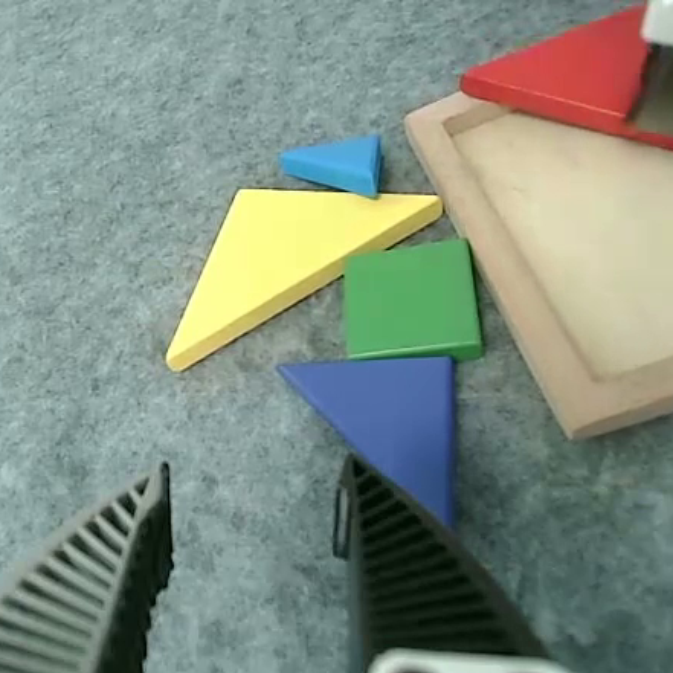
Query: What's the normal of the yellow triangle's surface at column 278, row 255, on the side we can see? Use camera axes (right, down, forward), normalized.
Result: x=-0.20, y=-0.51, z=-0.84
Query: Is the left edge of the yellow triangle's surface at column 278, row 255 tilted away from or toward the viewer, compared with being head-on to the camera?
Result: away
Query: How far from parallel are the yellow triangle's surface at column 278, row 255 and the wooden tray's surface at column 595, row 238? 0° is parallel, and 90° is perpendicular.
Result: 3 degrees
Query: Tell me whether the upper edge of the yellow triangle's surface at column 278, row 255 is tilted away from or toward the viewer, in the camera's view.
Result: away
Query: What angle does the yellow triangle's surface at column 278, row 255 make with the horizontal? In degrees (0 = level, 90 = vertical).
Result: 3 degrees
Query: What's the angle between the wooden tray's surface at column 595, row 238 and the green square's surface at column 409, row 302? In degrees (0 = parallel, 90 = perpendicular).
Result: 1 degree
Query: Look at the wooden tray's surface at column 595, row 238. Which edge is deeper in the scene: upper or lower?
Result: upper
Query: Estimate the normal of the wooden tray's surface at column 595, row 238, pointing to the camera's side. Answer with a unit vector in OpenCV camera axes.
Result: x=-0.19, y=-0.47, z=-0.86
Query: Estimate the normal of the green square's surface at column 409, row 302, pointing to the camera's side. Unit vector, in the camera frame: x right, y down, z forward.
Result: x=-0.21, y=-0.49, z=-0.85
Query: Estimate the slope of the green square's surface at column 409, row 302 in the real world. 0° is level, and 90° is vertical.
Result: 1 degree
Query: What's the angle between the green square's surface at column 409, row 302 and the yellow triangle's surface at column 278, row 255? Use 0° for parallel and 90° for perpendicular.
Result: 2 degrees
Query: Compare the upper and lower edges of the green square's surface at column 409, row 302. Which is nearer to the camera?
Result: lower
